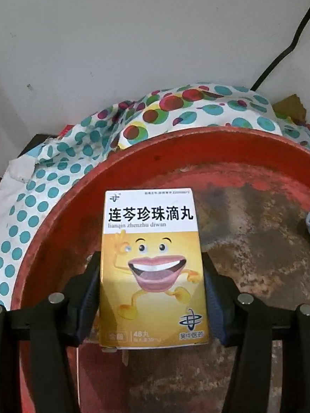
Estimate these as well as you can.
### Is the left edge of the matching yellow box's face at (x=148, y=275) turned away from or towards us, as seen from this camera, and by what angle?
0°

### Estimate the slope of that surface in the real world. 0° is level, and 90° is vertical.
7°

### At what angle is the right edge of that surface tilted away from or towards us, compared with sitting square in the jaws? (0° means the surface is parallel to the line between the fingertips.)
0°

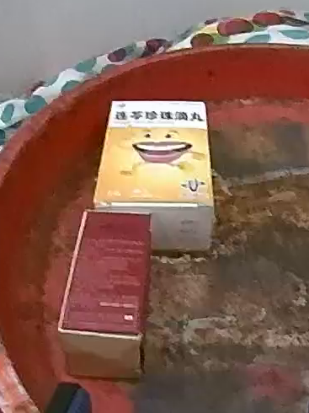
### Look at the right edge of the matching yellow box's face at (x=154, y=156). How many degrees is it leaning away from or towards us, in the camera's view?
0°

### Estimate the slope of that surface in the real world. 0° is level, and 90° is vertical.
1°

